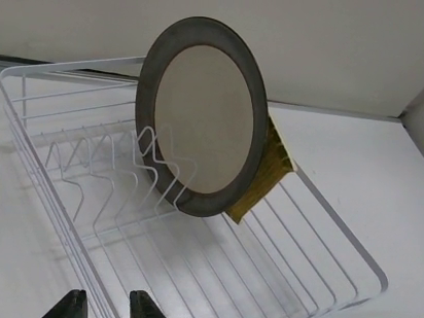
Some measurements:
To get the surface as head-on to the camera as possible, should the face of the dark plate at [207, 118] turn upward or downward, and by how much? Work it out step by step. Normal (right, down, forward): (-0.72, 0.18, -0.67)
Result: Turn it 11 degrees upward.
